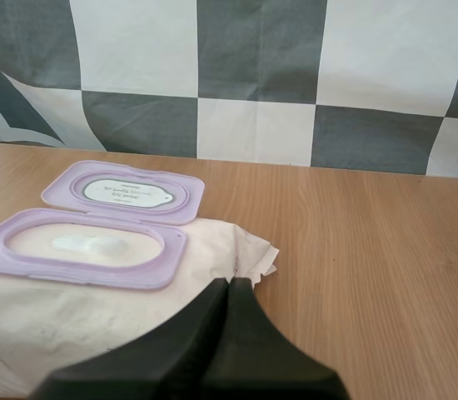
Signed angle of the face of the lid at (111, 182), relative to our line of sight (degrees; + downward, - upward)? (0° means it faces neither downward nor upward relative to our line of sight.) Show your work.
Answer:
Normal (right, down, forward): (0.15, -0.81, -0.57)
Result: -57
